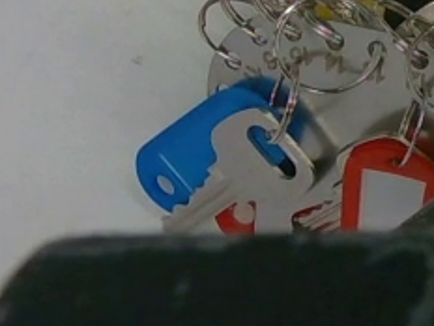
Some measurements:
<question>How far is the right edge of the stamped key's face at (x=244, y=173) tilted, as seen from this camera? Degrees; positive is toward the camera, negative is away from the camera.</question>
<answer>35</answer>
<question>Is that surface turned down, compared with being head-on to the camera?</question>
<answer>Yes</answer>
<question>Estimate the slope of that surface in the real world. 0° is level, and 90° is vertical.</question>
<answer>27 degrees</answer>
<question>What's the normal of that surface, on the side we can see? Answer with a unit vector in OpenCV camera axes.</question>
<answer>x=-0.56, y=0.34, z=-0.75</answer>
